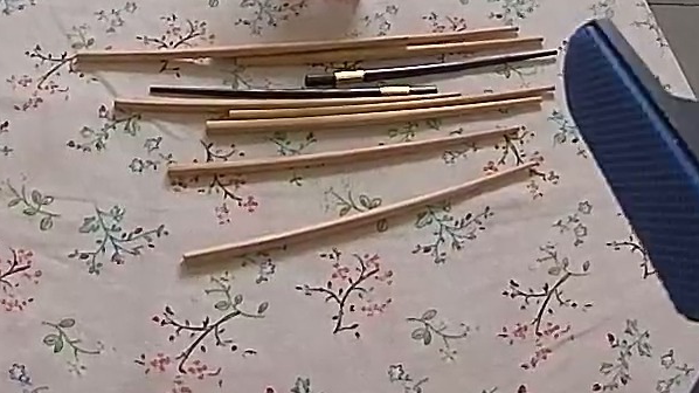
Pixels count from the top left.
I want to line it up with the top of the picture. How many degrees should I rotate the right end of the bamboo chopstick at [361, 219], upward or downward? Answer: Turn it downward by 15 degrees
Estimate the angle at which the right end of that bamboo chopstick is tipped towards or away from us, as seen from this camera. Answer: Away from us by 18 degrees
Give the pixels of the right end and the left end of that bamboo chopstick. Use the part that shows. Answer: [536, 163] and [181, 259]
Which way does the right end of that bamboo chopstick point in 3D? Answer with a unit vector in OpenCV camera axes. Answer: (0.93, -0.24, 0.29)
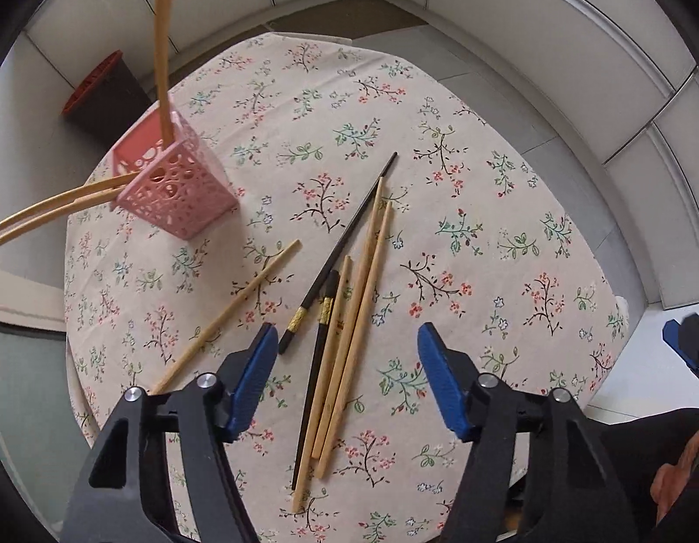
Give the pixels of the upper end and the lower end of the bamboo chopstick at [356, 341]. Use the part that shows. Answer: [390, 201] and [318, 477]
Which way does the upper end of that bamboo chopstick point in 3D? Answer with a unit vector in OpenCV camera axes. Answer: (0.24, -0.95, 0.17)
